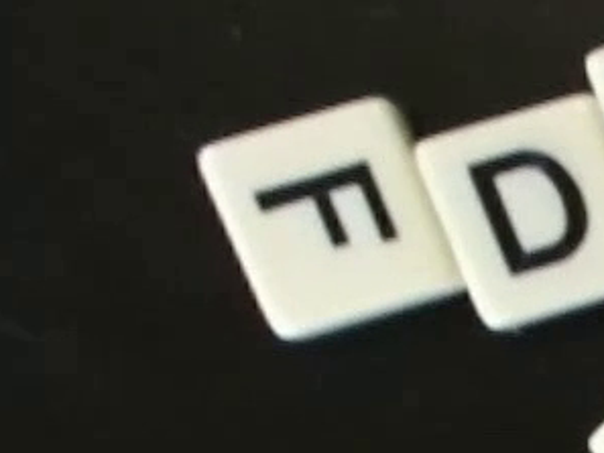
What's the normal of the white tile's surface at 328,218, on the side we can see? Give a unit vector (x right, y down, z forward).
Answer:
[-0.40, -0.11, -0.91]
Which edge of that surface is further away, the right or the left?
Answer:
left
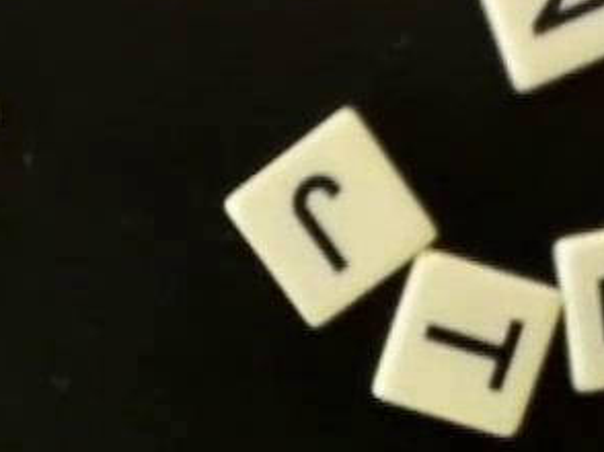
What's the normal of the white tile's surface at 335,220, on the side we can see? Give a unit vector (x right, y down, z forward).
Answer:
[0.03, 0.04, -1.00]
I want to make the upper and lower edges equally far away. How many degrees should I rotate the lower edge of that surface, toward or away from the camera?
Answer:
turn it toward the camera by 2°
